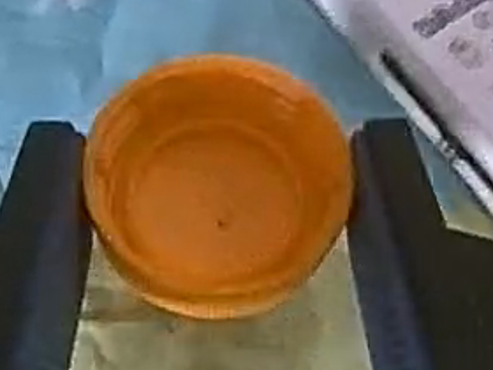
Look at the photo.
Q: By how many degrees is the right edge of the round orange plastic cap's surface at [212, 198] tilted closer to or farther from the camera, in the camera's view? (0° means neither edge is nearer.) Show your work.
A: Normal (right, down, forward): [0.06, -0.14, -0.99]
Result: 2 deg farther
